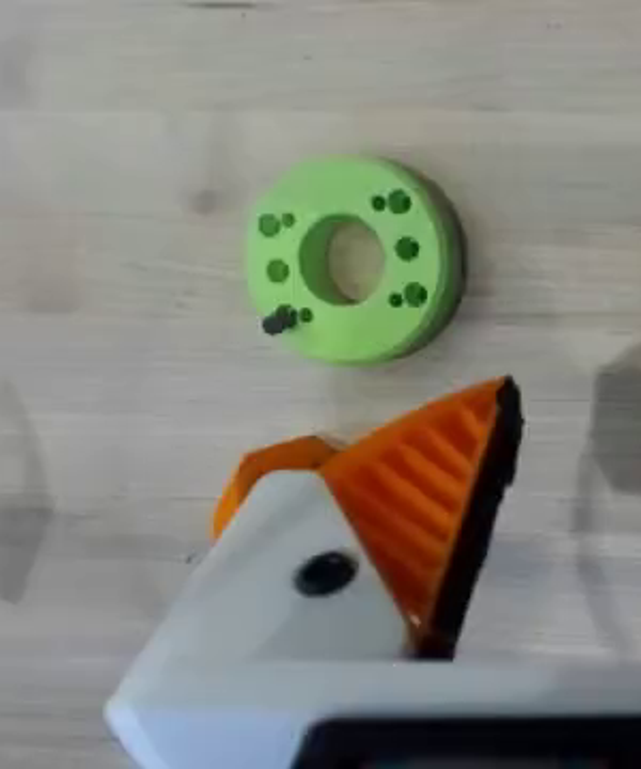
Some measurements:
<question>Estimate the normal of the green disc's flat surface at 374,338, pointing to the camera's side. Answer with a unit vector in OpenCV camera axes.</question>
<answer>x=-0.50, y=0.10, z=-0.86</answer>
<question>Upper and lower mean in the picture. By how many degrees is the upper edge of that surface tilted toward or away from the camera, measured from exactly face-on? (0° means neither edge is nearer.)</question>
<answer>Toward by 3°.</answer>
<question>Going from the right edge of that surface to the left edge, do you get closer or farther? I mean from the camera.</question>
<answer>Farther.</answer>
